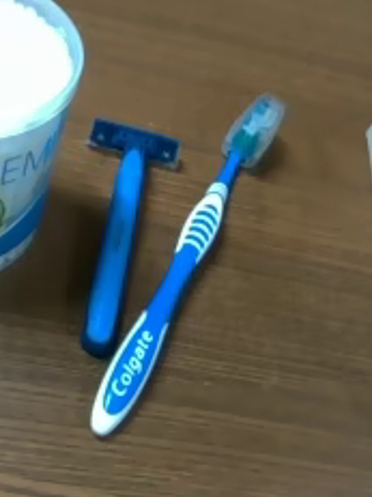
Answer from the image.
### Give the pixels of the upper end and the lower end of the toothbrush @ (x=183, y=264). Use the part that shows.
(x=268, y=95) and (x=96, y=434)

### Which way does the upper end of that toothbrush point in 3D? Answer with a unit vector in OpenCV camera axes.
(0.35, -0.67, 0.66)

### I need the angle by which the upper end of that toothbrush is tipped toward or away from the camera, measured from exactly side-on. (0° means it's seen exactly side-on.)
Away by 43°.

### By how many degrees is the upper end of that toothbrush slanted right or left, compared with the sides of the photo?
Right by 27°.

